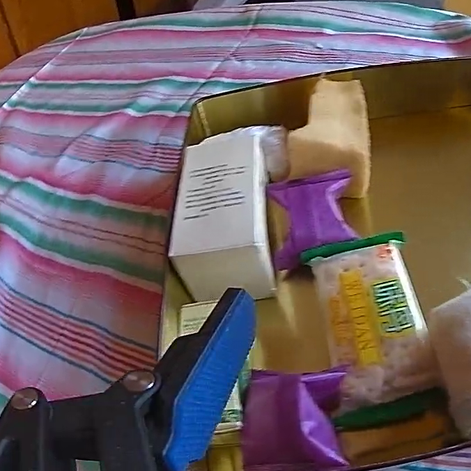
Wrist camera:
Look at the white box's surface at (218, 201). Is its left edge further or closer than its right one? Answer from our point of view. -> further
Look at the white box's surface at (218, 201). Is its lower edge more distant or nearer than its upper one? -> nearer
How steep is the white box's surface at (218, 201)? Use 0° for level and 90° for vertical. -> 2°
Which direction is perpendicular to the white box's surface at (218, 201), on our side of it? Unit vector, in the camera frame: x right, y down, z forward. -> [-0.26, -0.63, -0.73]
